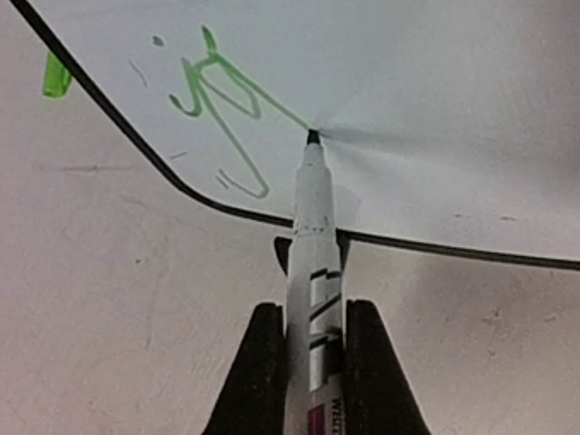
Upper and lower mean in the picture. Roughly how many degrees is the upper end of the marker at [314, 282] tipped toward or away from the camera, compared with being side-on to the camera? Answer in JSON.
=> {"direction": "away", "degrees": 45}
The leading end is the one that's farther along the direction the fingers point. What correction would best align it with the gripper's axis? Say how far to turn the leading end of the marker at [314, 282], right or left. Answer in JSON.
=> {"turn": "none", "degrees": 0}
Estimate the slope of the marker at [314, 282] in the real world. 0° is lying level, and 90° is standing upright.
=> 36°
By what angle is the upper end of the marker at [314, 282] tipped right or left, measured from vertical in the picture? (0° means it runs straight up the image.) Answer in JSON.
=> {"direction": "none", "degrees": 0}
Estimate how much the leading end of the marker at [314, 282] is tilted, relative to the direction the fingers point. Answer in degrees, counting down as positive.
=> 2
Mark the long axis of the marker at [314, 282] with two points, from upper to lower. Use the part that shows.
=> [314, 130] and [315, 434]
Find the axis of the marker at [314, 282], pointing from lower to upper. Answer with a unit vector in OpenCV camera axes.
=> (0.03, -0.68, 0.74)
